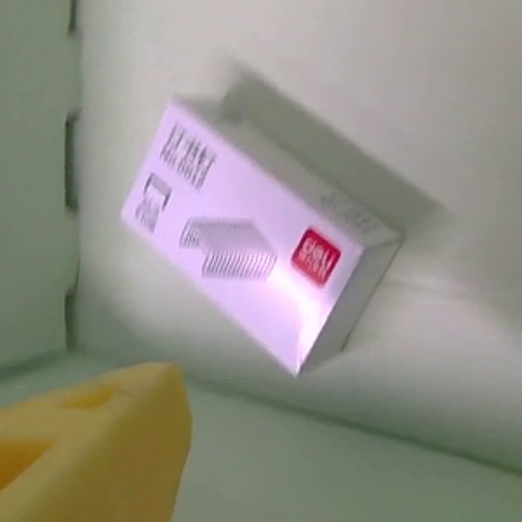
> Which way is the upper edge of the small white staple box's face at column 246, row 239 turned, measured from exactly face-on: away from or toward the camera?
toward the camera
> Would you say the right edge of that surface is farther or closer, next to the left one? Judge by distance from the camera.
closer
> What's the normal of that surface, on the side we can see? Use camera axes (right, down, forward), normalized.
(-0.60, 0.14, -0.79)
